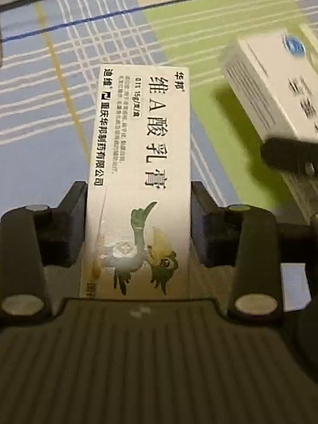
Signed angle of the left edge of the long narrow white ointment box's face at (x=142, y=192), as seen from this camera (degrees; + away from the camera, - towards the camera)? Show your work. Normal (right, down, forward): (0.07, -0.23, -0.97)
Result: -2
